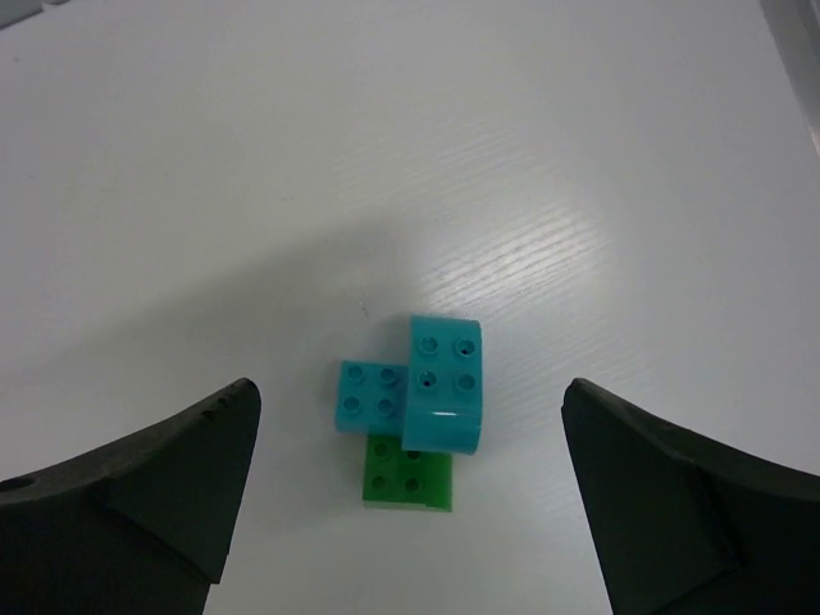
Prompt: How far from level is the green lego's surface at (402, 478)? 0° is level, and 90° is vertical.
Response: 5 deg

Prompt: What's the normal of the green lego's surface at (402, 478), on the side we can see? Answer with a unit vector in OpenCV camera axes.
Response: (0.00, -0.05, -1.00)

